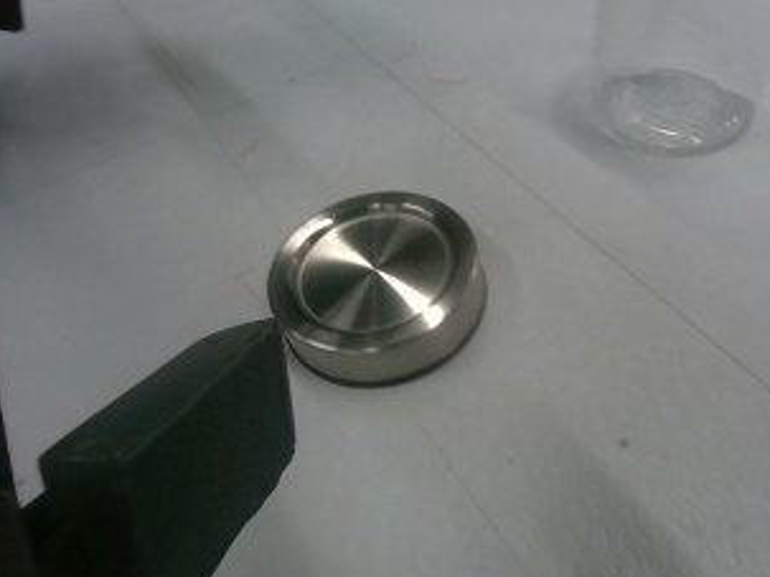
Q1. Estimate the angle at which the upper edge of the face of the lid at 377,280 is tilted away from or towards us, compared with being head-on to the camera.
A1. 39° away

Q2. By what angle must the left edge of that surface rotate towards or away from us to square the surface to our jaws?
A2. turn it 4° towards us

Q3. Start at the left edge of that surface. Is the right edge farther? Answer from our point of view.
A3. no

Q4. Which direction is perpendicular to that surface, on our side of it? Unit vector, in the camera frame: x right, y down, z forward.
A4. [-0.24, -0.61, -0.76]

